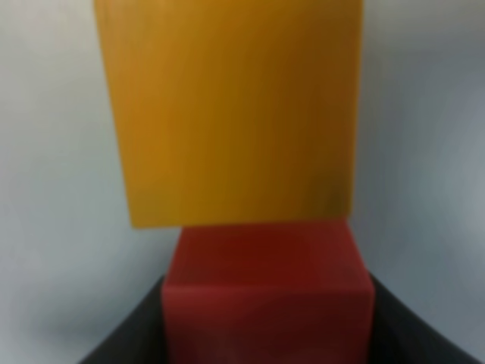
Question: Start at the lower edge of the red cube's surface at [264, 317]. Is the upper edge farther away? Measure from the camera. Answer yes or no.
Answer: no

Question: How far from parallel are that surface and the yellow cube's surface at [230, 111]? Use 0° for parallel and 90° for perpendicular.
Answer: 6 degrees

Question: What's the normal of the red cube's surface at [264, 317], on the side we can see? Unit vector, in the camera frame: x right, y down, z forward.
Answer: [-0.03, 0.32, -0.95]

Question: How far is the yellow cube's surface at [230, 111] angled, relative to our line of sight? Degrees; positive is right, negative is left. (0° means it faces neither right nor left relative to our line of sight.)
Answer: 2

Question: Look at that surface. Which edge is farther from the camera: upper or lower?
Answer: the lower edge

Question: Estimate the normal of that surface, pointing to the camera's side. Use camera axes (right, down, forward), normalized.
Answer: [0.06, 0.34, -0.94]

